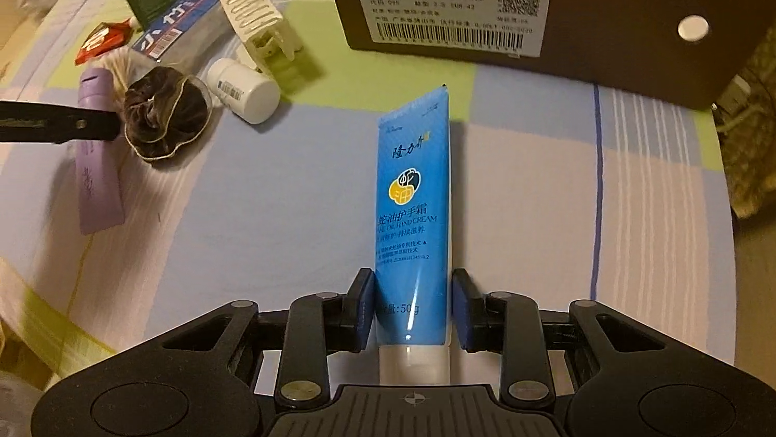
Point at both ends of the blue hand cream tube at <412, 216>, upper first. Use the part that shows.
<412, 84> and <413, 347>
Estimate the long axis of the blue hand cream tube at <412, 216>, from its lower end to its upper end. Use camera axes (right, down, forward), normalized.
[0.02, -0.96, 0.29]
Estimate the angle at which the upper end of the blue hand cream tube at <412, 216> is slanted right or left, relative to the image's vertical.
0 degrees.
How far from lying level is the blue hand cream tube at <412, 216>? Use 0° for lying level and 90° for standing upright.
3 degrees.
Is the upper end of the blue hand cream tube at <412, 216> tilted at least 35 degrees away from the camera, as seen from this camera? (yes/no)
No.
